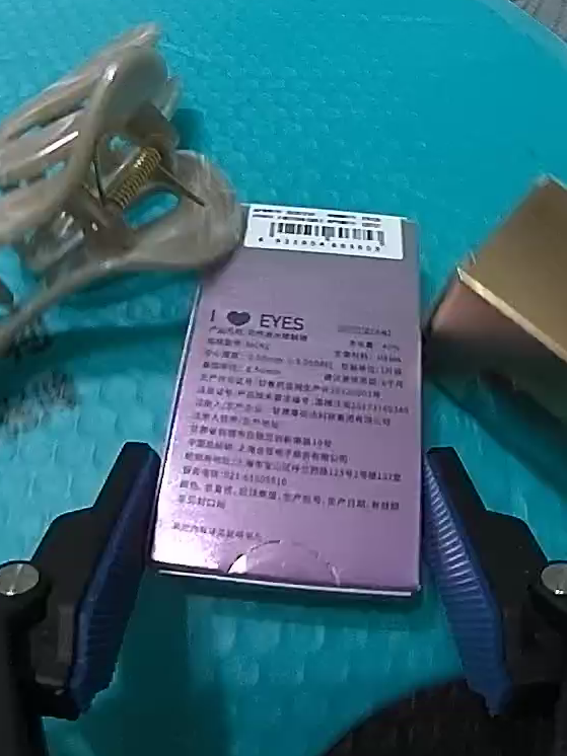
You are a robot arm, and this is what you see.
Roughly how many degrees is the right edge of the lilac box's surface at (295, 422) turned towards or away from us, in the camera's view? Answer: away by 3°
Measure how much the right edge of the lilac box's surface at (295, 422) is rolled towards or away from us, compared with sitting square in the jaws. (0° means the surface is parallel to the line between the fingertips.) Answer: away by 1°
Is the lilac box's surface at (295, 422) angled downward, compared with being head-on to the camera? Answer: no
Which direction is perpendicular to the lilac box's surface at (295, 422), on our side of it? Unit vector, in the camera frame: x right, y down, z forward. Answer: [0.03, -0.44, -0.90]
